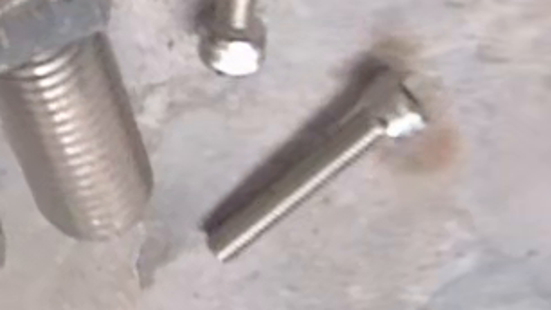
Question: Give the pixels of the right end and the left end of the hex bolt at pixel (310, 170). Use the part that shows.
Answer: (412, 89) and (210, 249)

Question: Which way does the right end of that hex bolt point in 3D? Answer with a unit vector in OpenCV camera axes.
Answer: [0.76, -0.60, -0.24]

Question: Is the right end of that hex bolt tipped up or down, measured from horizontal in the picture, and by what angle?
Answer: Up by 38°

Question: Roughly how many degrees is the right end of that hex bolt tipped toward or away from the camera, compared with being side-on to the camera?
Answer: Toward by 13°

